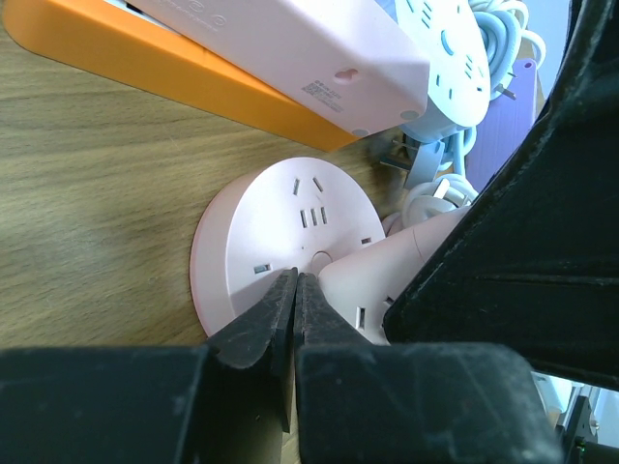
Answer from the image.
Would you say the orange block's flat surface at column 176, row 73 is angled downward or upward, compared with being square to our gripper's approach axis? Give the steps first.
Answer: Normal (right, down, forward): (0.03, 0.98, -0.18)
Fingers: (0.00, -0.77, 0.64)
Result: downward
